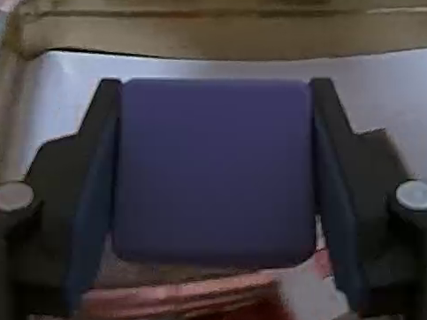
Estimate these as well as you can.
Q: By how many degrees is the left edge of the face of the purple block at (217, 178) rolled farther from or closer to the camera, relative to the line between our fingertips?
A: farther by 3°
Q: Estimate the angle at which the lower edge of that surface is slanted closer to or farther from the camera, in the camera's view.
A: closer by 12°
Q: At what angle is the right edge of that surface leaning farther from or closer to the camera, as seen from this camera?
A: closer by 2°
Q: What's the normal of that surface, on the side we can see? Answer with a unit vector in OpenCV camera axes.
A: x=-0.04, y=-0.23, z=-0.97
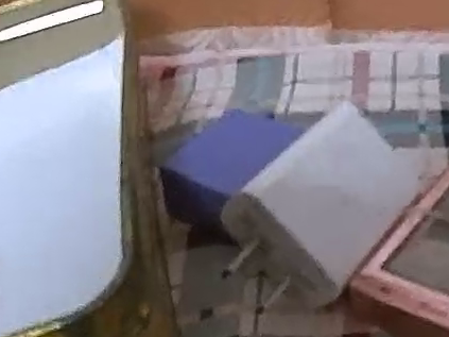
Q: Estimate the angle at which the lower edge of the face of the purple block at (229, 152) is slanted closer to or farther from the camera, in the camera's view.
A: closer by 56°
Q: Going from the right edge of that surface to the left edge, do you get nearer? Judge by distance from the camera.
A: nope
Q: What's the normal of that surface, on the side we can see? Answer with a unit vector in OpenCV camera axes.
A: x=-0.15, y=-0.80, z=-0.58
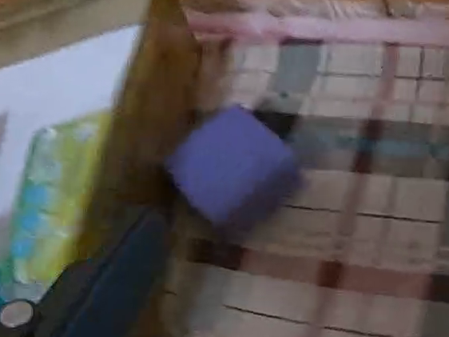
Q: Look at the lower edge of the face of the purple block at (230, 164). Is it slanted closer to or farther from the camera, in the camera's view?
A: closer
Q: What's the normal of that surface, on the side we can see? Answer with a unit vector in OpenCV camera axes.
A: x=-0.30, y=-0.55, z=-0.78
